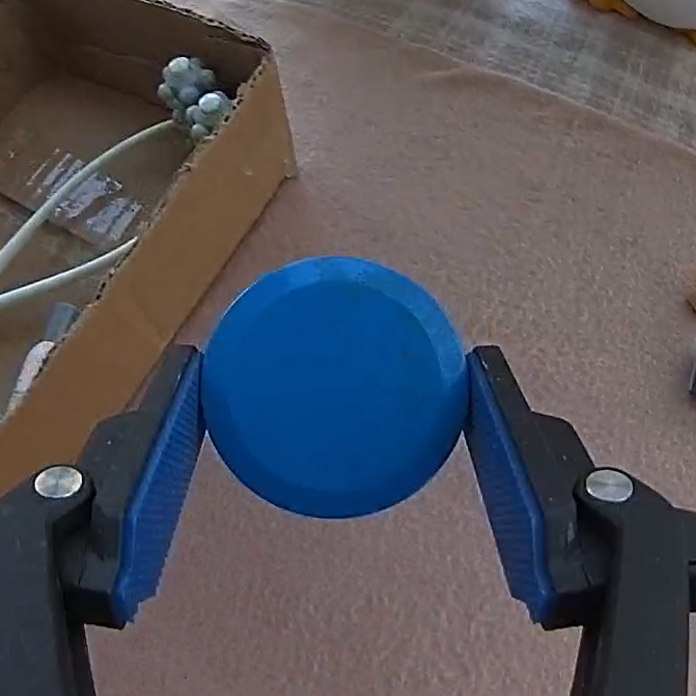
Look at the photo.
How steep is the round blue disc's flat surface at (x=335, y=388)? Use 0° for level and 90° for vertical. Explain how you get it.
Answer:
Normal (right, down, forward): x=-0.01, y=-0.02, z=-1.00
Up: x=-0.05, y=-0.37, z=-0.93
Result: 21 deg
